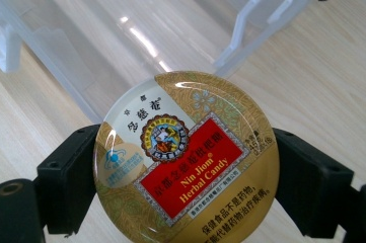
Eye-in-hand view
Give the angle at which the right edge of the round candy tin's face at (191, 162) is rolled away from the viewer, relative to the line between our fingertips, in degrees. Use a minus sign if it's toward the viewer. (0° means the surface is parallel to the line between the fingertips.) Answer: -2
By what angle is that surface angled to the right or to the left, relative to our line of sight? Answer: Right by 7 degrees
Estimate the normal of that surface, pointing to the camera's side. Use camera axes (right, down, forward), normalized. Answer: [0.08, -0.11, -0.99]
